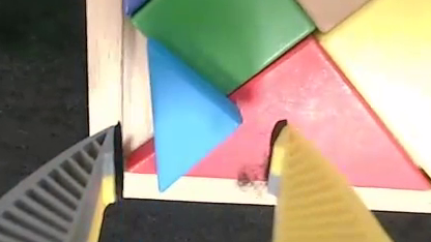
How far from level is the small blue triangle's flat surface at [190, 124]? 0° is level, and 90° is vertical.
6°

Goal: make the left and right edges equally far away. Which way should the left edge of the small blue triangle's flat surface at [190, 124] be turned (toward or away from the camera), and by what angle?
turn it away from the camera by 2°

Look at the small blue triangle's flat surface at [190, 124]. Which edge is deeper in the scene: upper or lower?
the lower edge

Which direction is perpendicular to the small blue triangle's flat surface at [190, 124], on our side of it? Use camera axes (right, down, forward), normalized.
x=0.08, y=0.44, z=-0.89

